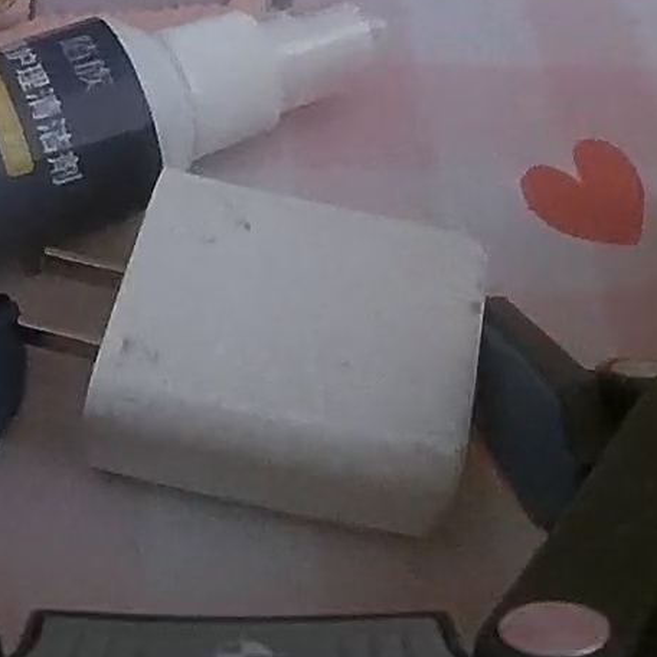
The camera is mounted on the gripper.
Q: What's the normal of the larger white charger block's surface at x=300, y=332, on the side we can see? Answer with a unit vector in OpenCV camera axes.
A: x=0.03, y=-0.33, z=-0.94
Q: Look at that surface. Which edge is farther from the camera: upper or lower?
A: upper
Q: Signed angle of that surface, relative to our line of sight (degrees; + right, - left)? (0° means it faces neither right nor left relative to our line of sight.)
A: 0
